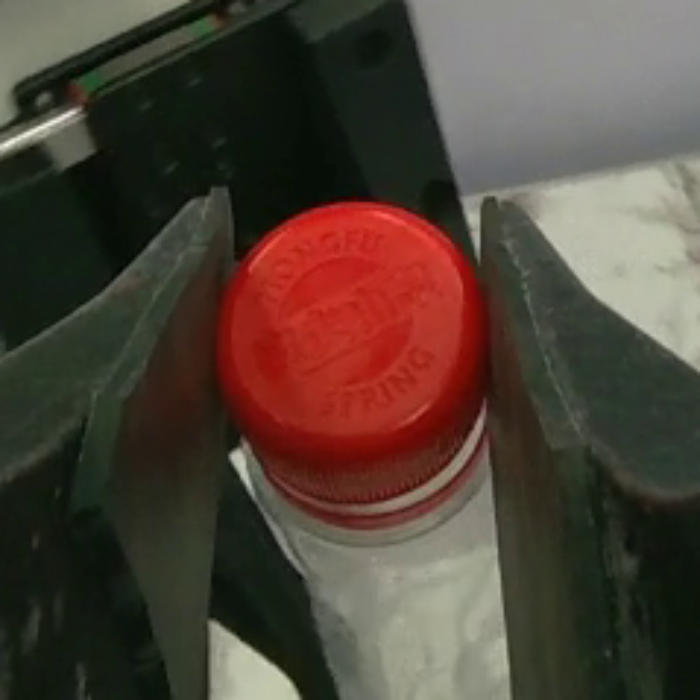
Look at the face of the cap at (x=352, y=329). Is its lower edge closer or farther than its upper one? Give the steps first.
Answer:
Normal (right, down, forward): (-0.17, -0.42, -0.89)
Result: Closer.
